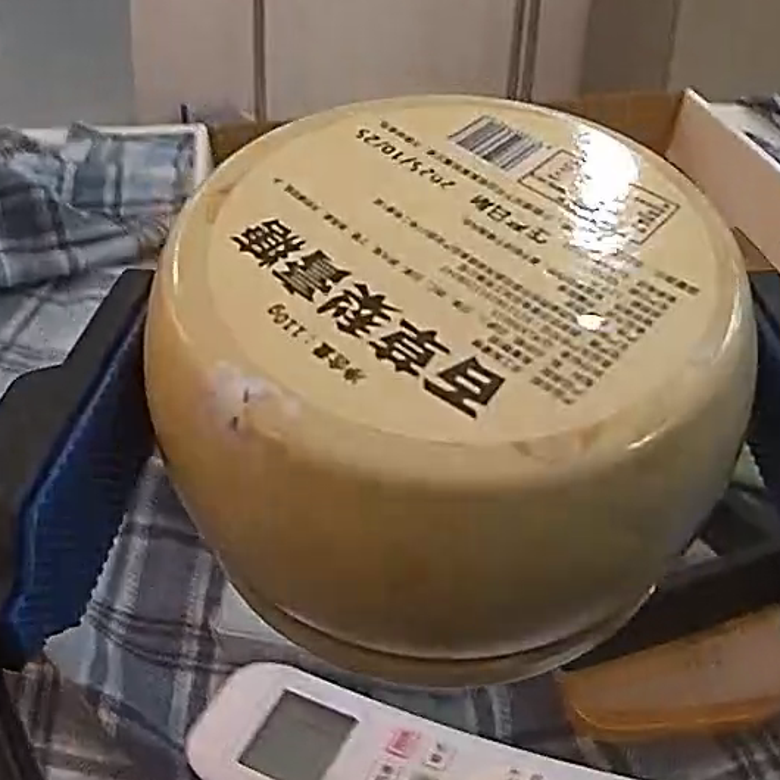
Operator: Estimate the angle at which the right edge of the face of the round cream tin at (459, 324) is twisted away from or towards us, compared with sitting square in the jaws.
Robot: Away by 1 deg.
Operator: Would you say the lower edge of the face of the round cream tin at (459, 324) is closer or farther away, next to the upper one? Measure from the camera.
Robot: Closer.
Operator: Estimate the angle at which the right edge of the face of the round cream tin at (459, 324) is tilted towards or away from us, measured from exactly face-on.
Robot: Away by 3 deg.
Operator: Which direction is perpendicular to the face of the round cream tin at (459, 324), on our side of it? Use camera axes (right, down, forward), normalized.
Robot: [-0.01, -0.62, -0.78]
